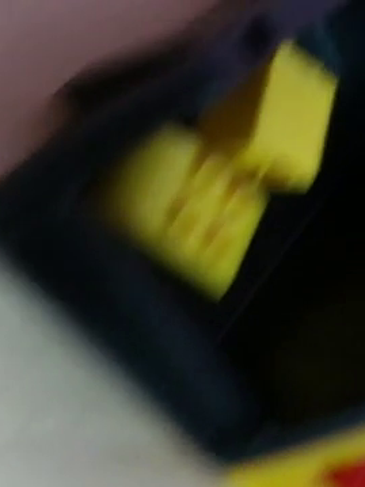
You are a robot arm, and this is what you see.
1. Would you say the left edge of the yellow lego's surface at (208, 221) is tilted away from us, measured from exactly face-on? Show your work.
Normal (right, down, forward): x=0.61, y=0.12, z=-0.78
Result: No.
